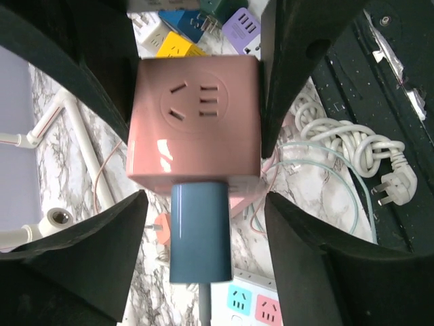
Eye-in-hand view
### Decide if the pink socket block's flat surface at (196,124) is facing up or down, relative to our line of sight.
up

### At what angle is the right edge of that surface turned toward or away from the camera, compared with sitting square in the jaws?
3° toward the camera

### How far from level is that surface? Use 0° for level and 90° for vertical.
27°

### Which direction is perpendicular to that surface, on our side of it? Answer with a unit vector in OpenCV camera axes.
[-0.07, -0.25, -0.97]

